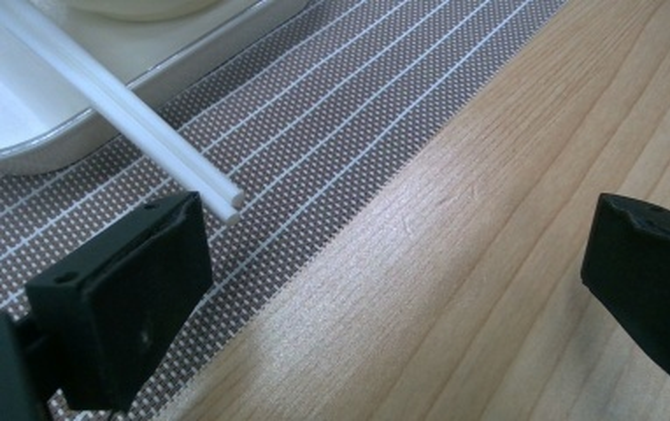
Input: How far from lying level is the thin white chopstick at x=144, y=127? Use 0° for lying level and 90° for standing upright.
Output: 1 degree
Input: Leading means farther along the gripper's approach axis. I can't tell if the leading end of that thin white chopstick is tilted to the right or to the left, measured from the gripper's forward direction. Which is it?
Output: left
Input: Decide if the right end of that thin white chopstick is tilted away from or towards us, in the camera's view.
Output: towards
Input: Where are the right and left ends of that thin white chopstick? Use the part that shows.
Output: x=242, y=215 and x=0, y=1
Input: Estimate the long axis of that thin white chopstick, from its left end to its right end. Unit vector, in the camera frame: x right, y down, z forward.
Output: [0.73, 0.59, -0.35]
